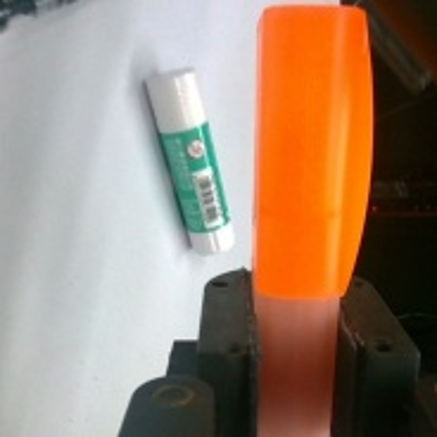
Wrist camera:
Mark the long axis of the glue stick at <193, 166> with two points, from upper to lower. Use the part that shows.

<168, 72> and <216, 253>

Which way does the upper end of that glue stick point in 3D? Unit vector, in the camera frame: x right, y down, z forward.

x=-0.22, y=-0.89, z=-0.39

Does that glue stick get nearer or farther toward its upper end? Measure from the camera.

nearer

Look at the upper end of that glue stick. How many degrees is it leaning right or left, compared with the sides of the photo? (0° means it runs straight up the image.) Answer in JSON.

{"direction": "left", "degrees": 15}

